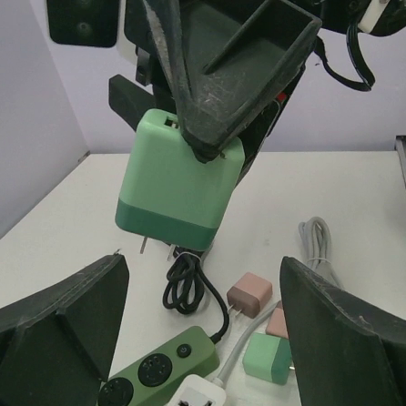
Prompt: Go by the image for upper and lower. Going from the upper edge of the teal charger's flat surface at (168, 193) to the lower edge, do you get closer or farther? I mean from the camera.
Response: Farther.

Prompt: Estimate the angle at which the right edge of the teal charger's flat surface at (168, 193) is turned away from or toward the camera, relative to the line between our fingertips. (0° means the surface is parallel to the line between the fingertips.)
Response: Away from the camera by 2°.

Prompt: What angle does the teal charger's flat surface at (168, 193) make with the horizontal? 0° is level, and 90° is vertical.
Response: 80°.

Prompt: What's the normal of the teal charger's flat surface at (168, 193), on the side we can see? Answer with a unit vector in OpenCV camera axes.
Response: (-0.01, 0.43, -0.90)

